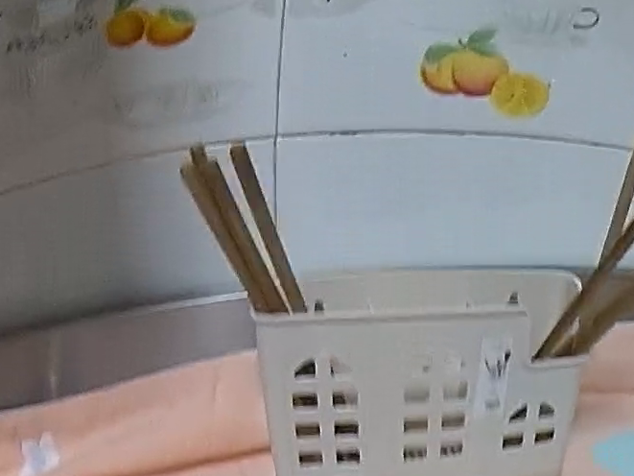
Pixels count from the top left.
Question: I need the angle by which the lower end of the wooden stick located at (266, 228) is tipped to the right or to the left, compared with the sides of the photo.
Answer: to the right by 21°

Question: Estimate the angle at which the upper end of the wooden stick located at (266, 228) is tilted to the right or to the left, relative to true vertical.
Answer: to the left by 17°

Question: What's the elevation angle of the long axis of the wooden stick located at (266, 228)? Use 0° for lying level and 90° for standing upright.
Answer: 66°

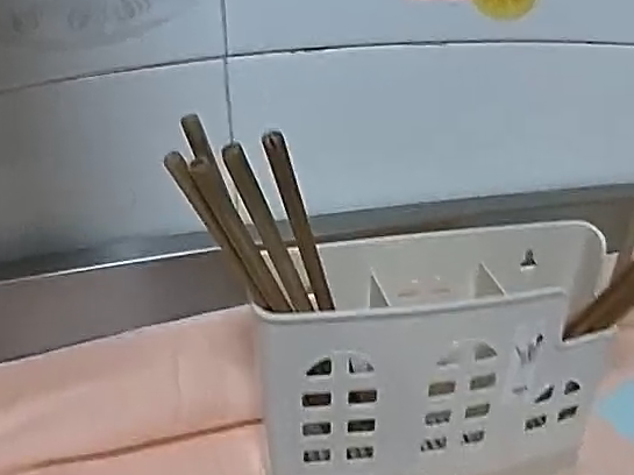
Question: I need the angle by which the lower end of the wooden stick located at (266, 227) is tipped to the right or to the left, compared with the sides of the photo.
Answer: to the right by 25°

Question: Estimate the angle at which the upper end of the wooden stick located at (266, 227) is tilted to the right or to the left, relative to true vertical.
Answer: to the left by 16°

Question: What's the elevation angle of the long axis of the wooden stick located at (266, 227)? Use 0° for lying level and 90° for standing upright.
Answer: 65°

